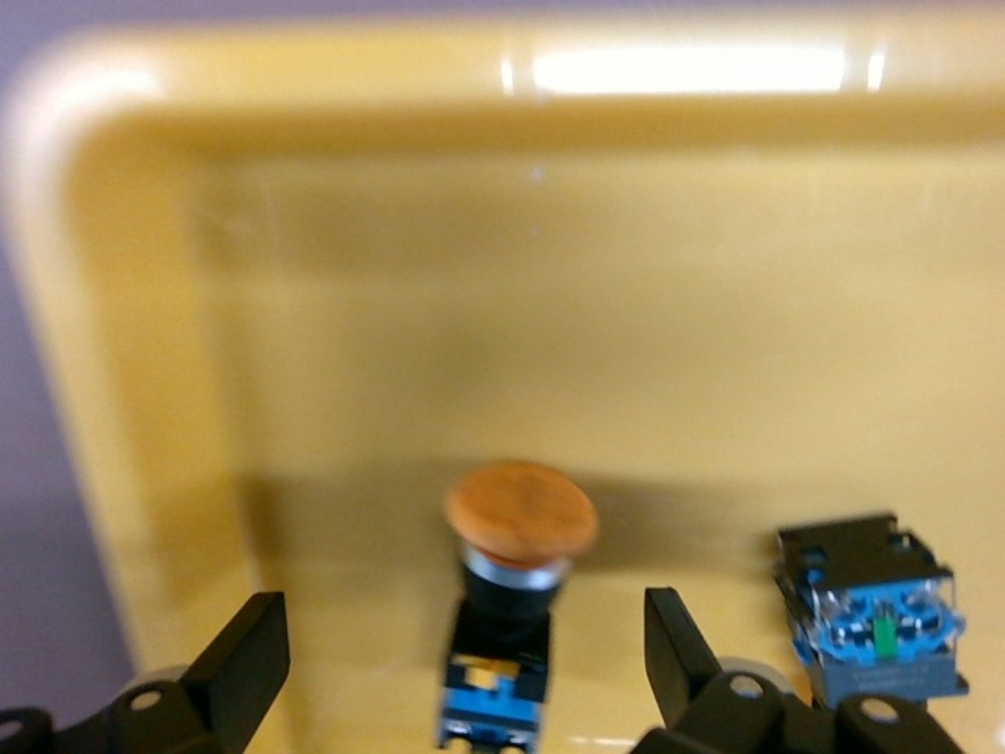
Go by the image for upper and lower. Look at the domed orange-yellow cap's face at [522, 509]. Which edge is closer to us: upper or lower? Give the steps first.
Normal (right, down, forward): [0.09, -0.84, -0.54]
Result: the lower edge
